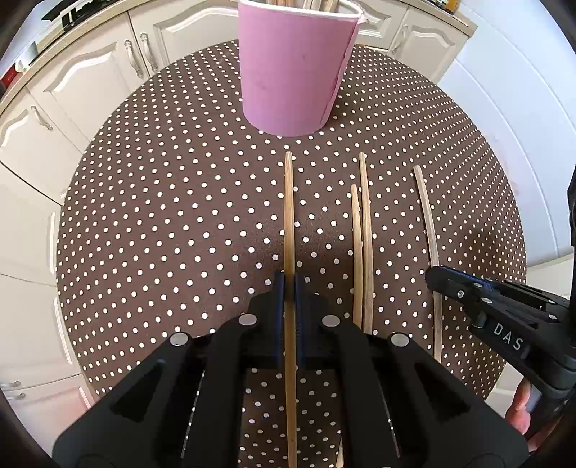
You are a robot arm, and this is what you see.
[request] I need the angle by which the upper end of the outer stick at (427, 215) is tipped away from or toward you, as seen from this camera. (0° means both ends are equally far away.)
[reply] 15° away
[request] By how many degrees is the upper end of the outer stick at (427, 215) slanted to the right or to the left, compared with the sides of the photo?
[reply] 11° left
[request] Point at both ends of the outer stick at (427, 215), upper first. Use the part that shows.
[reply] (415, 165) and (435, 265)
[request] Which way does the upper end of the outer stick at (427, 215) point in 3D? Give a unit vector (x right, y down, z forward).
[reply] x=-0.02, y=-0.97, z=0.24
